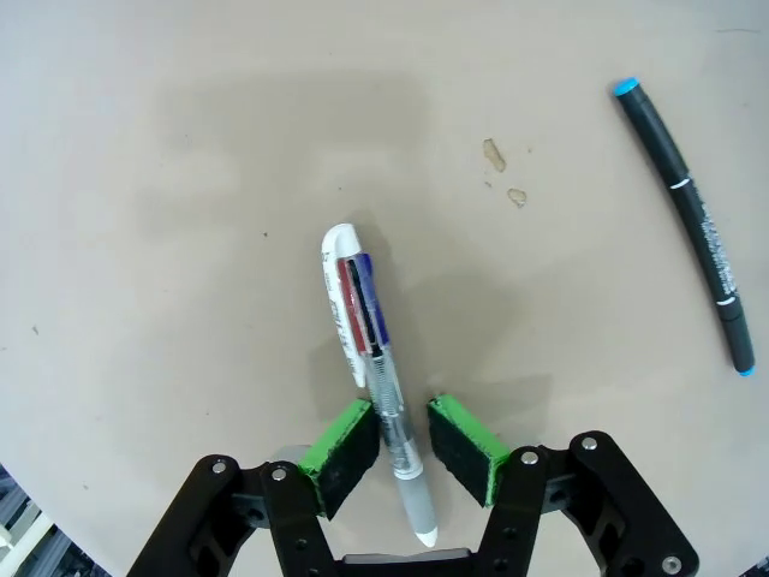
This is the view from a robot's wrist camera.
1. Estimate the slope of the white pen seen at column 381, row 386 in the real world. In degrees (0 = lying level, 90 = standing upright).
1°.
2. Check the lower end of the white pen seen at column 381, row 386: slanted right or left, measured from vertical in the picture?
Right.
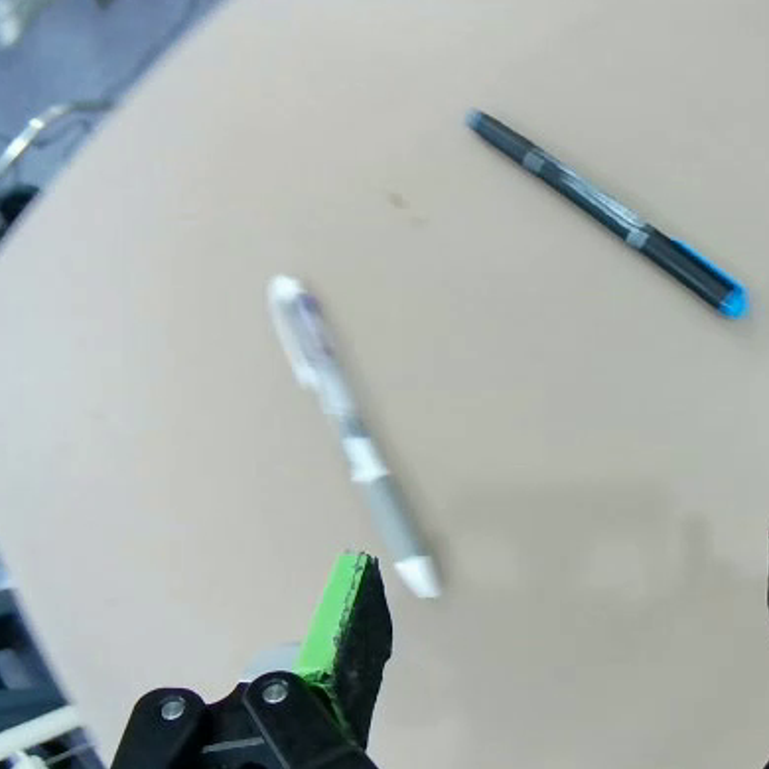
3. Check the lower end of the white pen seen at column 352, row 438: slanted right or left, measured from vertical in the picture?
Right.
